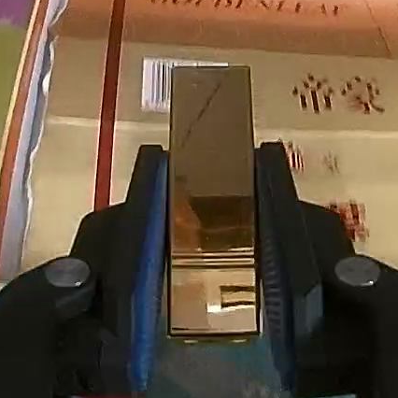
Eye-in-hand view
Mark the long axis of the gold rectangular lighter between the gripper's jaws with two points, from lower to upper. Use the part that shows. column 206, row 339 and column 214, row 65
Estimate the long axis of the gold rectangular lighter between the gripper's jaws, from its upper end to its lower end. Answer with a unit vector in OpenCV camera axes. (-0.04, 0.97, -0.24)
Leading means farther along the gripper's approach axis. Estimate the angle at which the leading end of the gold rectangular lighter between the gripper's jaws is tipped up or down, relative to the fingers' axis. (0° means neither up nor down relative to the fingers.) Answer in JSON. {"direction": "up", "degrees": 42}
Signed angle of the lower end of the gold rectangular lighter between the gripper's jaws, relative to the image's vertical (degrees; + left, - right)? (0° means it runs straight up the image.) 2
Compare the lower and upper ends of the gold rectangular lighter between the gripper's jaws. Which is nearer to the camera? Lower.
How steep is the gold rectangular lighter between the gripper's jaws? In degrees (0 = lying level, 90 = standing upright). 16 degrees.
